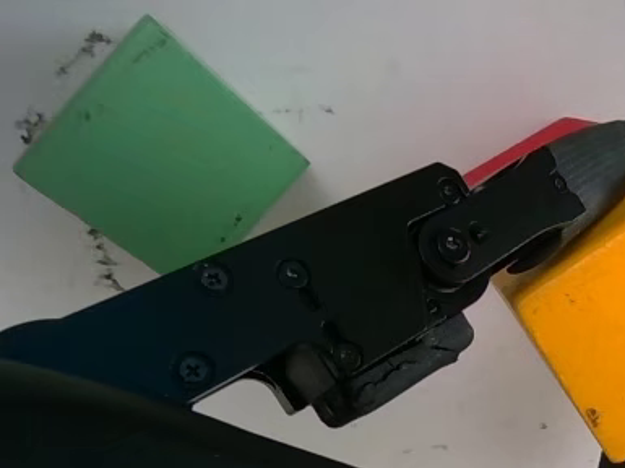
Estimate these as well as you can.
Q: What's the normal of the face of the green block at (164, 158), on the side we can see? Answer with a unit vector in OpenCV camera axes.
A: x=0.12, y=0.19, z=-0.98
